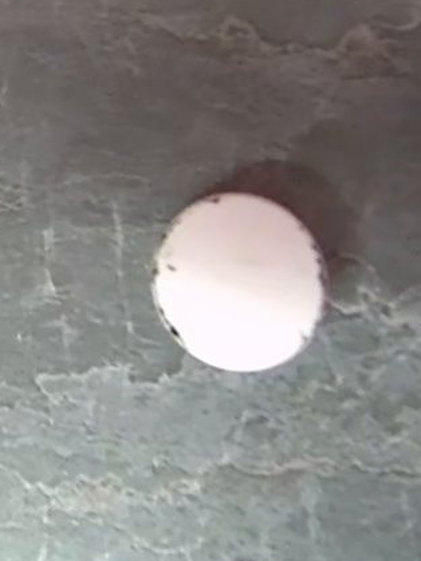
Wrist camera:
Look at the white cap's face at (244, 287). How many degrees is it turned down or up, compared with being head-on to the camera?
Down by 4°.

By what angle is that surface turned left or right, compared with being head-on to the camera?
0°.

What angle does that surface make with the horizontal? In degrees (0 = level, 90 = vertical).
1°.

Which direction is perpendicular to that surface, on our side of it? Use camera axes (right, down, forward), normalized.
x=-0.03, y=0.07, z=-1.00

